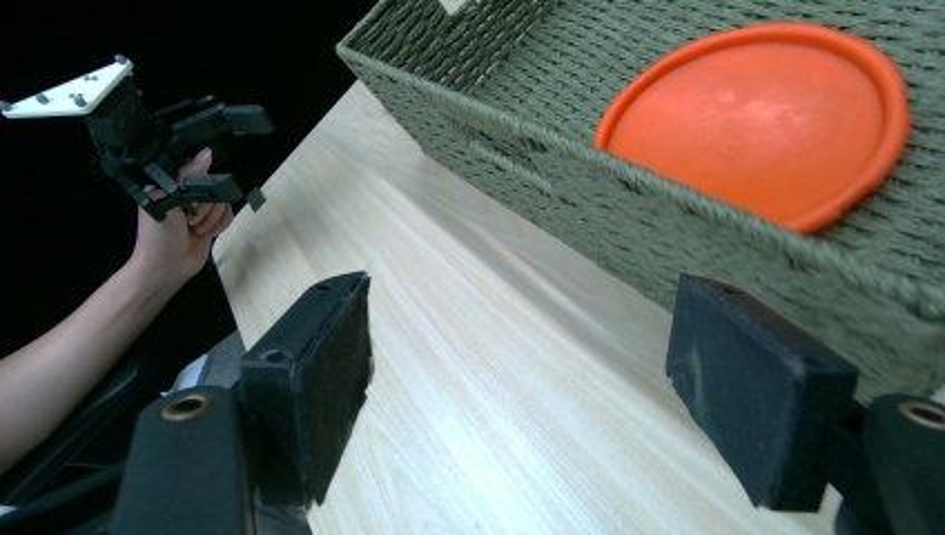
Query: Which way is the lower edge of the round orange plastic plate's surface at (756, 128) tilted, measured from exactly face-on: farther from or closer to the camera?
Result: closer
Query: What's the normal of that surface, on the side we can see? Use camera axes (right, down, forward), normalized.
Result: [-0.50, -0.41, -0.76]
